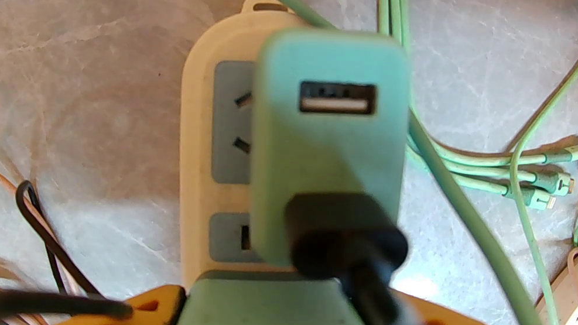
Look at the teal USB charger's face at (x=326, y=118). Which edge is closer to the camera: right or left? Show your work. Normal (right, down, forward): (0.08, 0.21, -0.97)
Result: Left
